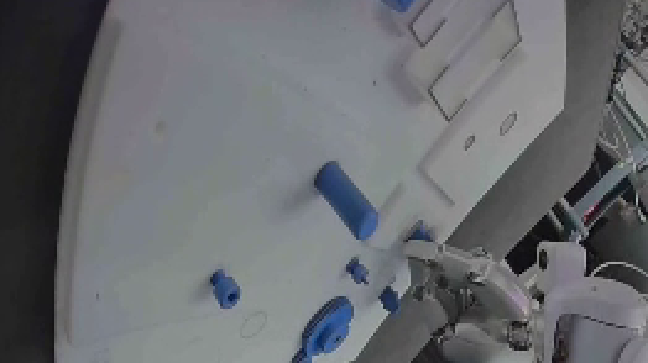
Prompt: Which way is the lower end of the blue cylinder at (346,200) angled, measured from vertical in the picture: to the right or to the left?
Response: To the right

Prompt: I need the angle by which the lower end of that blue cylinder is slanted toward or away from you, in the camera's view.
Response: 32 degrees toward me

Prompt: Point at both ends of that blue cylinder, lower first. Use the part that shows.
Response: (371,232) and (321,169)

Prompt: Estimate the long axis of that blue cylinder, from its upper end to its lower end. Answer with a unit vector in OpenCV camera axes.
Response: [0.57, 0.58, -0.58]

